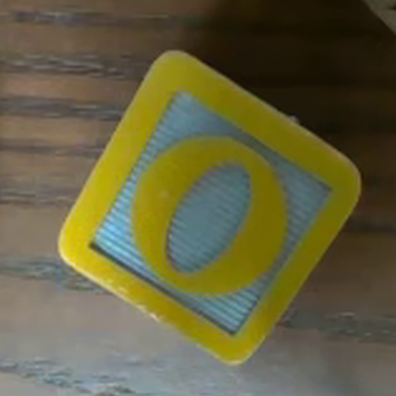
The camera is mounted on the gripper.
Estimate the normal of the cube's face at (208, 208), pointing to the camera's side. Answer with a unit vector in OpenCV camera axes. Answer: x=-0.08, y=0.06, z=-1.00
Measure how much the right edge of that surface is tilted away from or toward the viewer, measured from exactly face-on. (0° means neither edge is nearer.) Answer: Toward by 4°.
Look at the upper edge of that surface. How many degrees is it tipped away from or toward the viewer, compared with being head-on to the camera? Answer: Toward by 4°.
